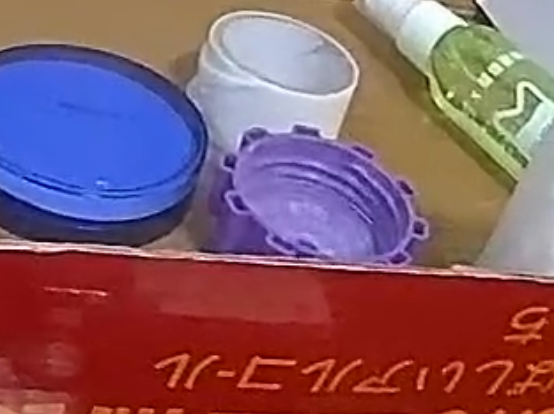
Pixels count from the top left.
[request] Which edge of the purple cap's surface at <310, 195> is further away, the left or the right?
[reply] right
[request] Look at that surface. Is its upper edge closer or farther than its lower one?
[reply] farther
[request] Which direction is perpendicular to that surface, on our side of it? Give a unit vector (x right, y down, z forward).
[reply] [0.33, -0.70, -0.64]
